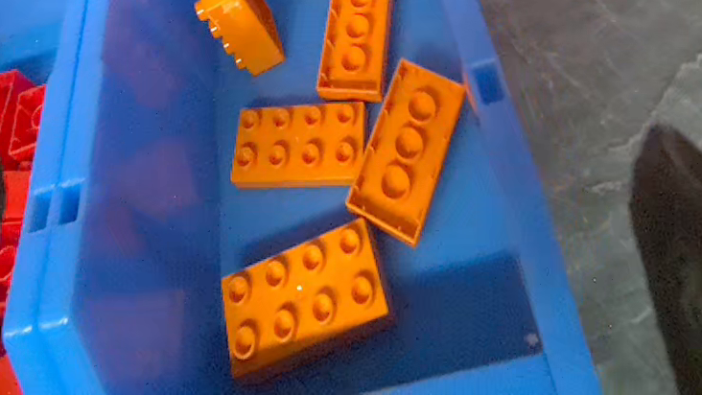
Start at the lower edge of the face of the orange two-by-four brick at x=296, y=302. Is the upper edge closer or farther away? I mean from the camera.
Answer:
Farther away.
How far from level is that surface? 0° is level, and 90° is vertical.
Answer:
1°.
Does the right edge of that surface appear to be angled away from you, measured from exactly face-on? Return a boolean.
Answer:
False
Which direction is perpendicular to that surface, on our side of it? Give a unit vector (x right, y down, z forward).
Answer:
[-0.26, -0.27, -0.93]
